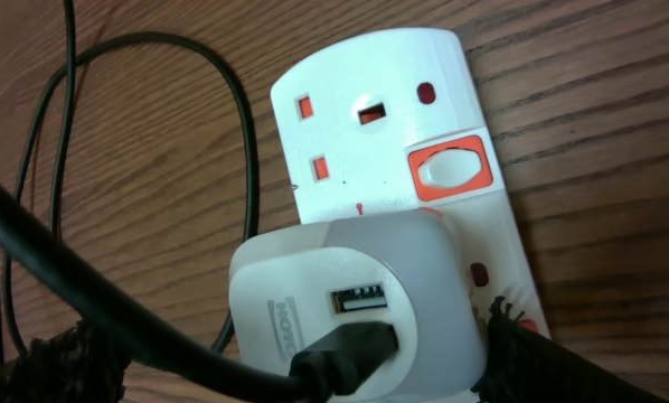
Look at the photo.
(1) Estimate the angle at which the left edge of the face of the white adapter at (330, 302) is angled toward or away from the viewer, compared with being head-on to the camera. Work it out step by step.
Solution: Normal (right, down, forward): (-0.43, 0.03, -0.90)
Result: Away by 27°.
